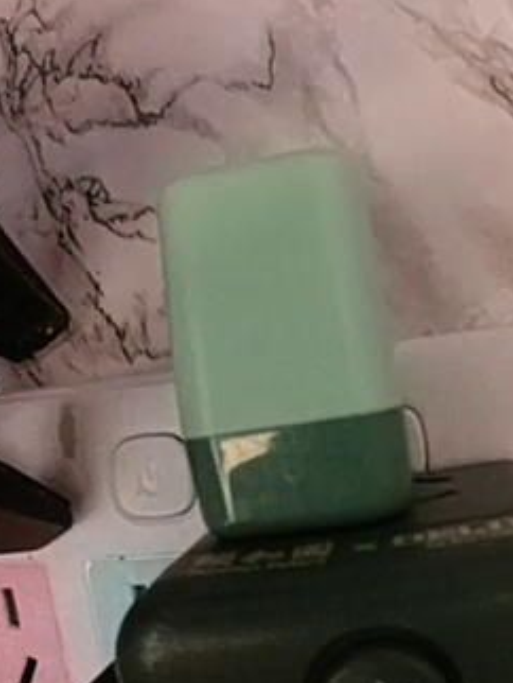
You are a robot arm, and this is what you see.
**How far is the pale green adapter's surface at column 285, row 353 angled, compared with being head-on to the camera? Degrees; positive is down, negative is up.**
-2

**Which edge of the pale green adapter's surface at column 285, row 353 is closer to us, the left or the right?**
right

